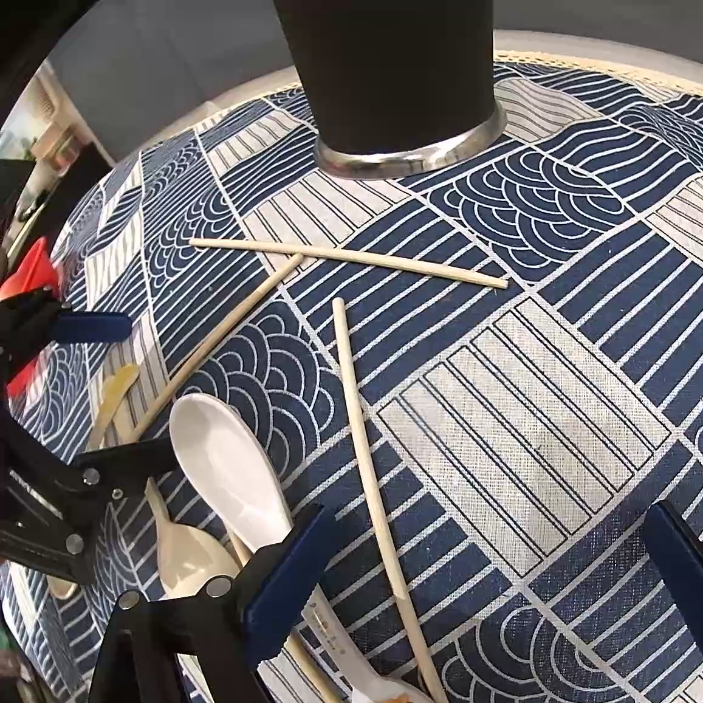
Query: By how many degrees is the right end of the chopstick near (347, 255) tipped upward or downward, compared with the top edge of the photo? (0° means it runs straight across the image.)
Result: Downward by 8 degrees.
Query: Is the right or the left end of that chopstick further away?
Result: The left end.
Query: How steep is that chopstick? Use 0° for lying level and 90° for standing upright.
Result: 0 degrees.
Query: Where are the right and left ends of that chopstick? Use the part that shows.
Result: (507, 285) and (189, 243)
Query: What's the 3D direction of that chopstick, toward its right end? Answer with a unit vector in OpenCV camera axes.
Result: x=0.85, y=0.23, z=-0.47
